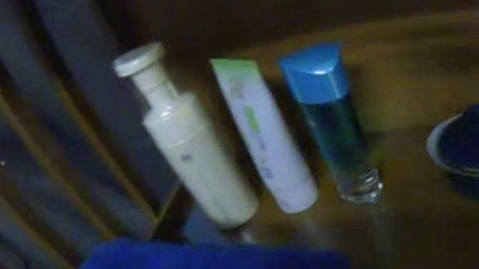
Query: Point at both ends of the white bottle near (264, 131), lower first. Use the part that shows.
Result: (305, 209) and (226, 53)
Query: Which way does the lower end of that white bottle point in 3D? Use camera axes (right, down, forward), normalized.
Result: (0.43, 0.83, 0.36)
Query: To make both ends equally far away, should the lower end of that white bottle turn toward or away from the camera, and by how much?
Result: turn it toward the camera by 23°
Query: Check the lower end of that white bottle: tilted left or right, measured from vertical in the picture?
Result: right
